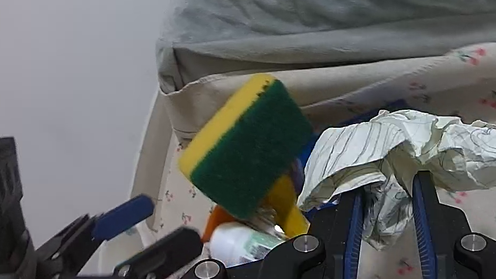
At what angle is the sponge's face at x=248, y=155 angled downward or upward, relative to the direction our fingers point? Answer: 4 degrees downward
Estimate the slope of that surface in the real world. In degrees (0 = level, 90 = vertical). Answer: 75 degrees
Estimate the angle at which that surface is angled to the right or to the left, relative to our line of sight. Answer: 22 degrees to the right
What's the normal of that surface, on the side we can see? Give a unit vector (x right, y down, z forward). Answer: x=0.34, y=0.34, z=-0.88
